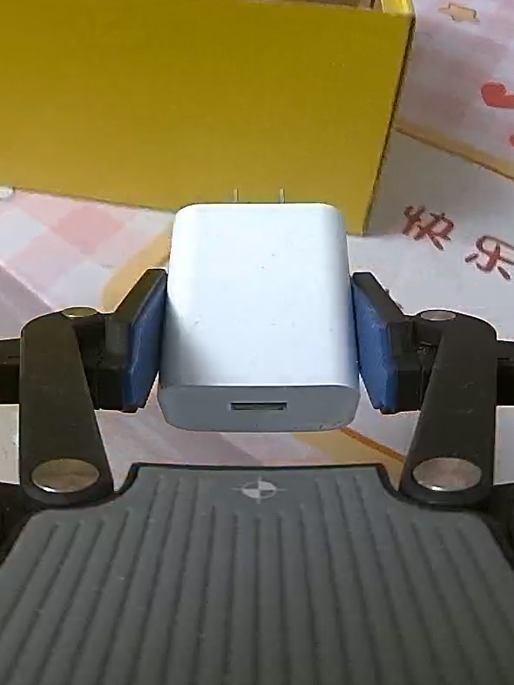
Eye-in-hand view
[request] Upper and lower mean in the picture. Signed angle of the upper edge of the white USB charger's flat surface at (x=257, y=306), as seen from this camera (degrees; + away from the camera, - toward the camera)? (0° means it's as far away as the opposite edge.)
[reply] 33
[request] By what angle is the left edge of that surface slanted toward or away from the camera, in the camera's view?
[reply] toward by 1°
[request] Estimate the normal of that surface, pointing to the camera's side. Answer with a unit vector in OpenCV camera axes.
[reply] (0.02, -0.50, -0.87)
